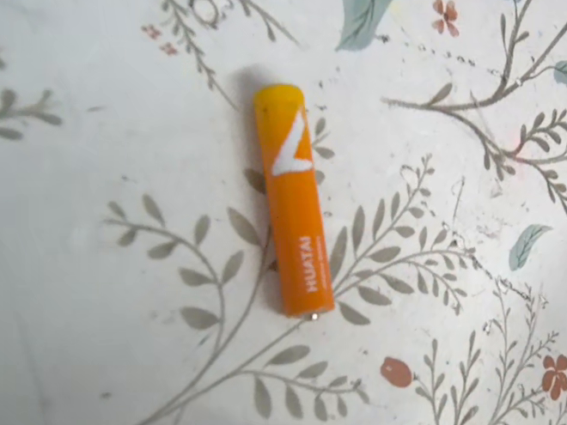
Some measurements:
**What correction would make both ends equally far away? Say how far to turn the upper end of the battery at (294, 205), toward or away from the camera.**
turn it 5 deg toward the camera

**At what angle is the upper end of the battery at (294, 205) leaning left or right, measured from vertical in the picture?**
8 deg left

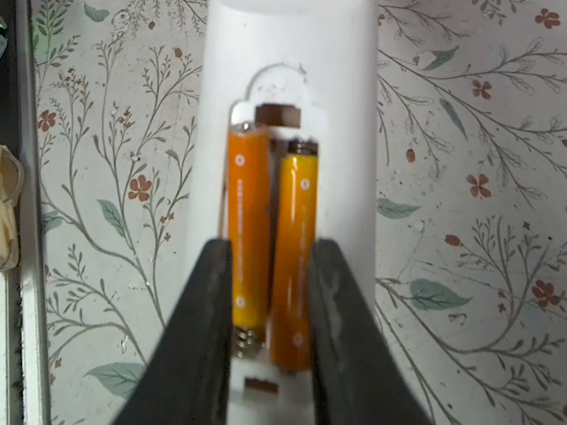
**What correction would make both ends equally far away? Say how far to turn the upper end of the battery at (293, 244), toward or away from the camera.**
turn it 7 deg away from the camera

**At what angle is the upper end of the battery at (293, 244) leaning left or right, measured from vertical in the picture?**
3 deg right

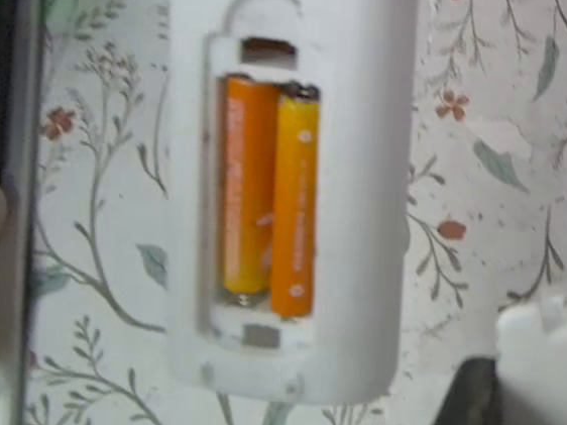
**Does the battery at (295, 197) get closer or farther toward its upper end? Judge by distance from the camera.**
closer

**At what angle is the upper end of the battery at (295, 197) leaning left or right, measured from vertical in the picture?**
3 deg right

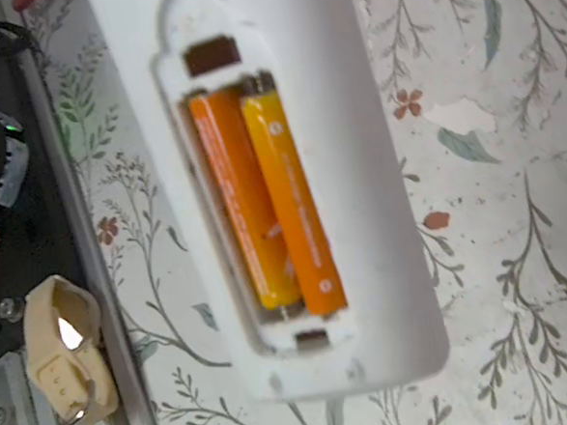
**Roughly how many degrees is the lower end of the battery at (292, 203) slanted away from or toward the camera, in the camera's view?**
8 deg away

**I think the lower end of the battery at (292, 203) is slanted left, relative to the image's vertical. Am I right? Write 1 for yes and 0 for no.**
0

